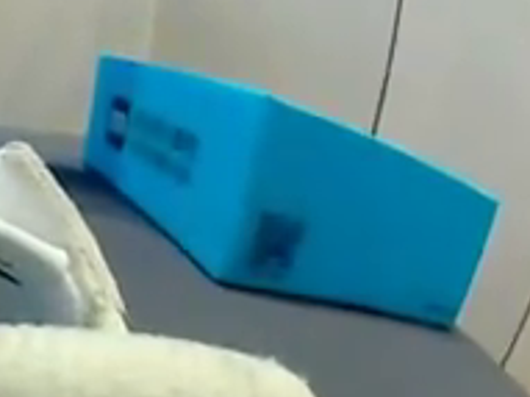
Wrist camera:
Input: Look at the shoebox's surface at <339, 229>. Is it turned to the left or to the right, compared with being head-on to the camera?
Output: Right
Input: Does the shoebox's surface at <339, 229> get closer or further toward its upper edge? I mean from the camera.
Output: Closer
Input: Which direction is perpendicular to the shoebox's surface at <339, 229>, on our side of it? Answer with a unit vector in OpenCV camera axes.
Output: x=0.51, y=0.30, z=-0.80
